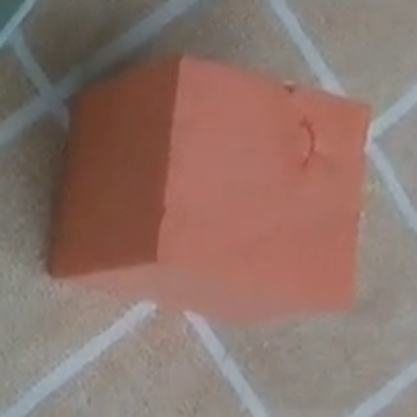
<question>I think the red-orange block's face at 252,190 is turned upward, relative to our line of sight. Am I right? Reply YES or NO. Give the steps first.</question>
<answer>Normal (right, down, forward): (0.55, -0.11, -0.83)
Result: YES</answer>
